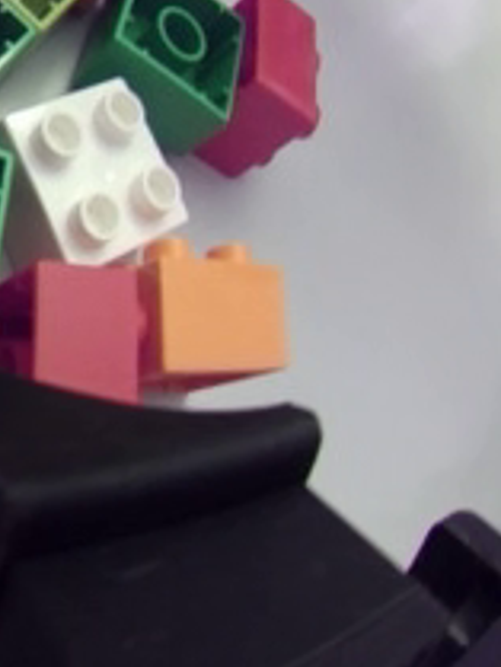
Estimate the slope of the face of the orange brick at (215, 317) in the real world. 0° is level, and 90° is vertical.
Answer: 1 deg.
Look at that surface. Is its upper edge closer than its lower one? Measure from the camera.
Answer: Nope.
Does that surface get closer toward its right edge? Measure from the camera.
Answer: Nope.
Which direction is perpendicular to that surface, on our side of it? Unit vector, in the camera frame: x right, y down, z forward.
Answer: x=0.69, y=-0.18, z=-0.70
